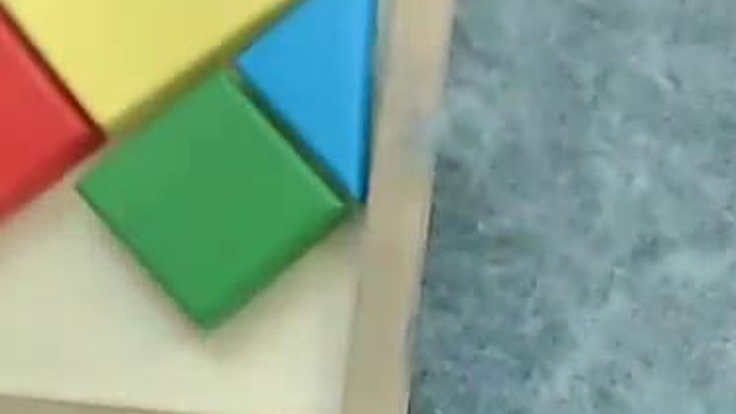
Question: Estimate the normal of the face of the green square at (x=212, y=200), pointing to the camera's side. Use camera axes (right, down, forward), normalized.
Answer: [-0.24, -0.21, -0.95]

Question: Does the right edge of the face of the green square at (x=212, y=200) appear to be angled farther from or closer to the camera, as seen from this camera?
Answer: Closer.

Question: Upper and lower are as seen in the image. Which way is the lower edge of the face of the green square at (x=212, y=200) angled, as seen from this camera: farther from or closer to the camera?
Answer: Closer.

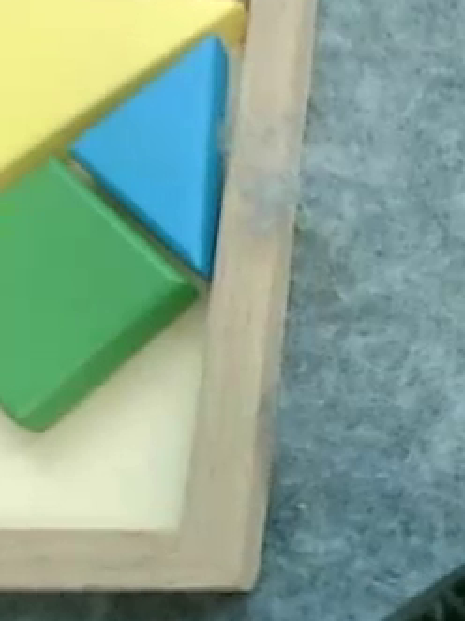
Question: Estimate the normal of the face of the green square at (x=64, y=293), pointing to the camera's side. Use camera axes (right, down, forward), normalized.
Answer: [-0.33, -0.35, -0.88]

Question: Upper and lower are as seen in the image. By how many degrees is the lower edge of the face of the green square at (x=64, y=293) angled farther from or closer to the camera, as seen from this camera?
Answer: Closer by 24 deg.

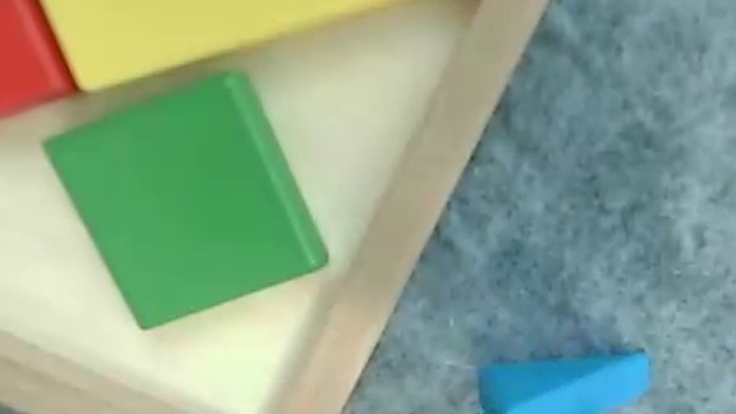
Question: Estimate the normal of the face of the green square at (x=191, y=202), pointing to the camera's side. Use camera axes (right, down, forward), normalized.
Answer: [-0.18, 0.15, -0.97]

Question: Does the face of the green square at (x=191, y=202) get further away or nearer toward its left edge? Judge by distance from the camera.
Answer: Further away.

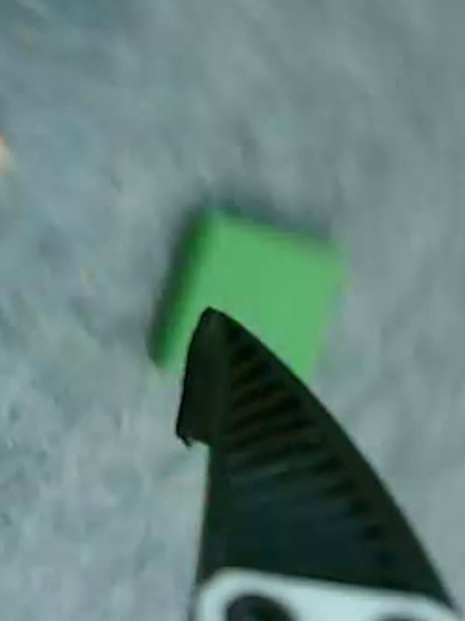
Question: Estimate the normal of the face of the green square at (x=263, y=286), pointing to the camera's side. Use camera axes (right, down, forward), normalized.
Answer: [0.50, 0.25, -0.83]

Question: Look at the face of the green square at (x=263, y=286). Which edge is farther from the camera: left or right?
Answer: Right.

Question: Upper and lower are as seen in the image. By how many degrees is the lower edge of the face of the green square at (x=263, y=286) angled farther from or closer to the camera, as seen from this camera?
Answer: Farther by 15 deg.

